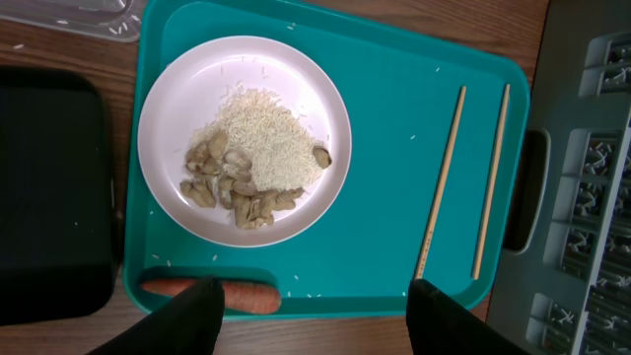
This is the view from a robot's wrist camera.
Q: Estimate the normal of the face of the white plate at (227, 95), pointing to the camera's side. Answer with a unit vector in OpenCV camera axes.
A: (0.27, 0.11, -0.96)
